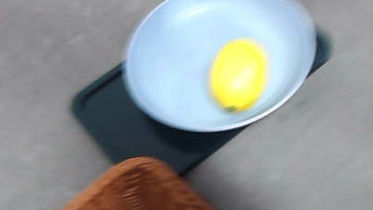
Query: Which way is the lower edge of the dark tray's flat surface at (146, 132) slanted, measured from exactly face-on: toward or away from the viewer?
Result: toward the viewer
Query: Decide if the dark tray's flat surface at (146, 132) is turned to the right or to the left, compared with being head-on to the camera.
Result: to the left
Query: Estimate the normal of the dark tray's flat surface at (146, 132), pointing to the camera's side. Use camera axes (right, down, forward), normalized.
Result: [-0.19, -0.58, -0.79]
